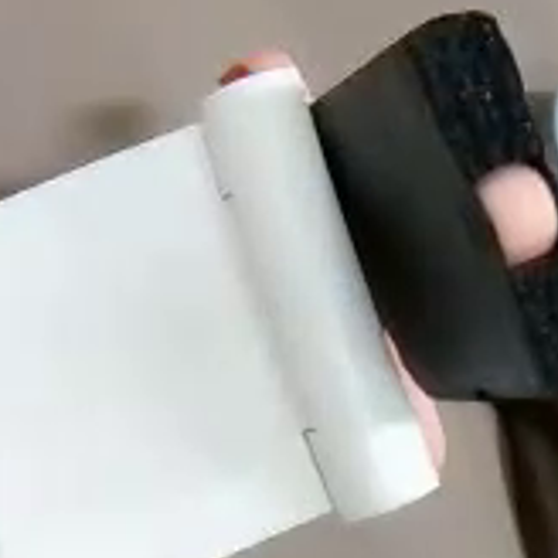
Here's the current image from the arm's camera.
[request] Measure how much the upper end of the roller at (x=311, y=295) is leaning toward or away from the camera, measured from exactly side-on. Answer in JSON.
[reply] {"direction": "away", "degrees": 1}
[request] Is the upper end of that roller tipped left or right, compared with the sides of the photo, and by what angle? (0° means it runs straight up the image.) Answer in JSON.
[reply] {"direction": "left", "degrees": 18}
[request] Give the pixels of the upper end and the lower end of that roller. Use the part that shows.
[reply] (x=246, y=76) and (x=385, y=510)
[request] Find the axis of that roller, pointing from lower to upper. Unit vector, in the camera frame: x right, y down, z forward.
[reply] (-0.32, -0.95, 0.04)
